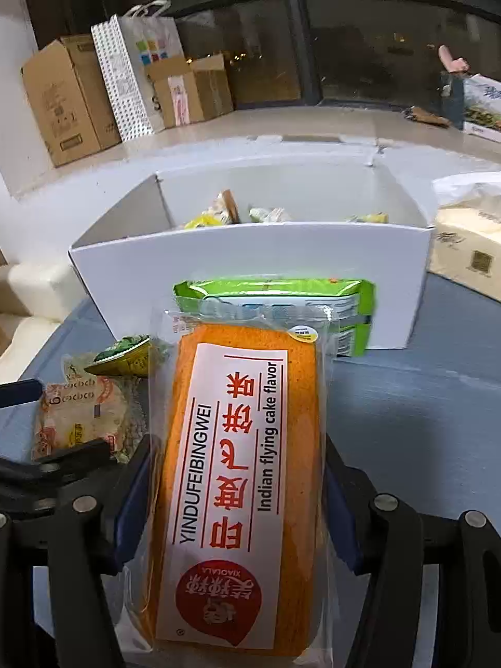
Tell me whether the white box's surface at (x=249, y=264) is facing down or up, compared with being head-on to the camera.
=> down
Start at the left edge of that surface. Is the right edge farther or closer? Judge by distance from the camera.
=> closer
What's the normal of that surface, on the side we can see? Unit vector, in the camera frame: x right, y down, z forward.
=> [-0.15, 0.71, -0.68]
